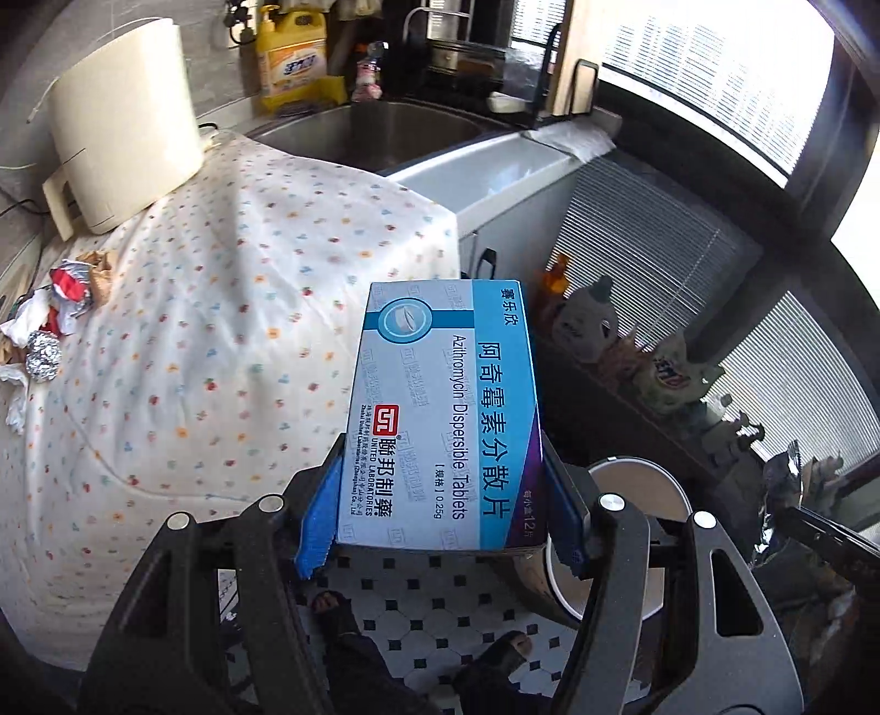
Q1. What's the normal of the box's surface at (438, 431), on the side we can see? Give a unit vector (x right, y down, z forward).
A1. x=-0.04, y=-0.53, z=-0.85

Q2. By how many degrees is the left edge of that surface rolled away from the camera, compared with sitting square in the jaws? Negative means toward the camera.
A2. 3

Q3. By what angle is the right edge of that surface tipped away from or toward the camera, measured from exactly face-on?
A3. Toward by 3 deg.

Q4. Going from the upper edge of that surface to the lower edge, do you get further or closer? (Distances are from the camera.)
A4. Closer.

